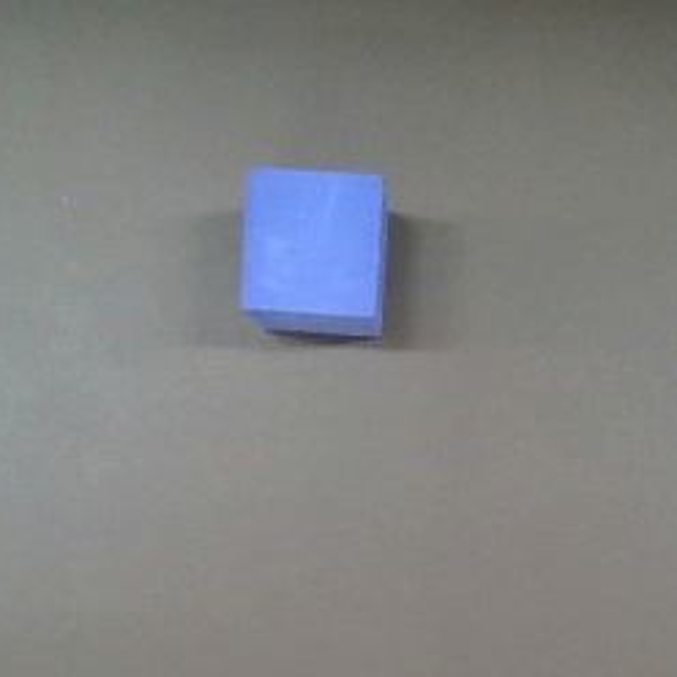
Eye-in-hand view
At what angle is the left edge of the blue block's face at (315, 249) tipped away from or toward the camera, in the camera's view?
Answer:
away by 2°
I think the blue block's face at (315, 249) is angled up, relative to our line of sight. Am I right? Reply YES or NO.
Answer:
YES
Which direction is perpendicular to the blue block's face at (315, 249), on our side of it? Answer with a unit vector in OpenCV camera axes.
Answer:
(-0.01, -0.10, -0.99)
